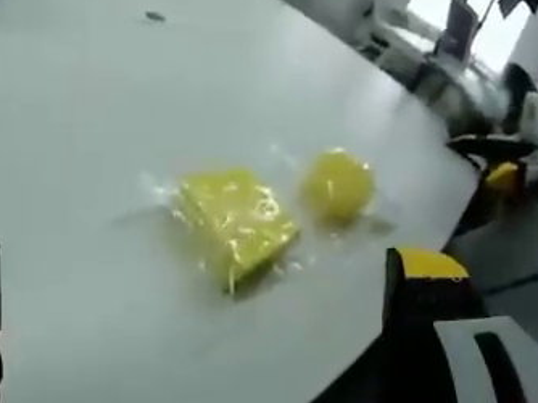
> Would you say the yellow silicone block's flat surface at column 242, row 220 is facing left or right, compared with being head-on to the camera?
Right
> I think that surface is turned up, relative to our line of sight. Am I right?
Yes
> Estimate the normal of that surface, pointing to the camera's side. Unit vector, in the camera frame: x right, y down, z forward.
(0.45, -0.59, -0.67)
